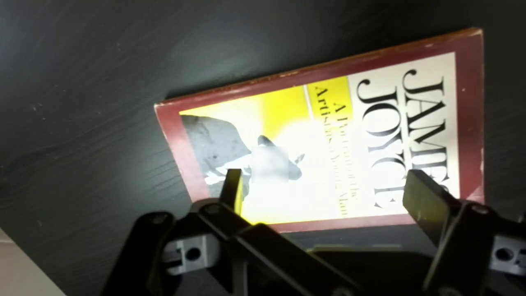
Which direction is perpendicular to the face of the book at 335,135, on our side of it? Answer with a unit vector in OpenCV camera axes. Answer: x=-0.22, y=0.44, z=-0.87
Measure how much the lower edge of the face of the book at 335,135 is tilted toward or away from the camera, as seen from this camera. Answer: 24° away.
